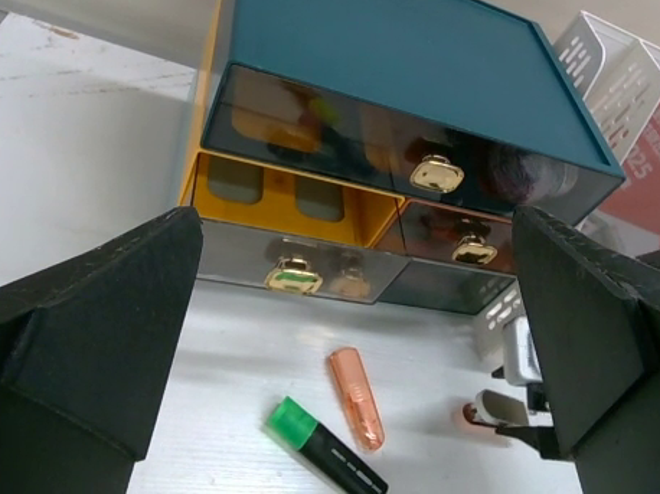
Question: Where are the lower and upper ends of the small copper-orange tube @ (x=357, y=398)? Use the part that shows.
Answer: (x=375, y=450) and (x=341, y=348)

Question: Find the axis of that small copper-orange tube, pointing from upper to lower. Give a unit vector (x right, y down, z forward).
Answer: x=0.31, y=0.85, z=-0.42

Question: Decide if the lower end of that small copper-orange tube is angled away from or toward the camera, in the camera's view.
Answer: toward the camera

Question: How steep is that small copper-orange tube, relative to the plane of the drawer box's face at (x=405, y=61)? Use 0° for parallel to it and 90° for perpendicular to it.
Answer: 3 degrees

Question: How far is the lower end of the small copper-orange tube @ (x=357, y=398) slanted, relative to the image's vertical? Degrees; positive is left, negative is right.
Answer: -18

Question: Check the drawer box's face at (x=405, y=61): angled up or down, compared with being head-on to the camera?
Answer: up

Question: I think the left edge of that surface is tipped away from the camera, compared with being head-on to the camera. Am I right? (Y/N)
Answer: N

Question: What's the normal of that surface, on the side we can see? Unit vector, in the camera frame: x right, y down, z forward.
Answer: x=0.38, y=-0.55, z=-0.74

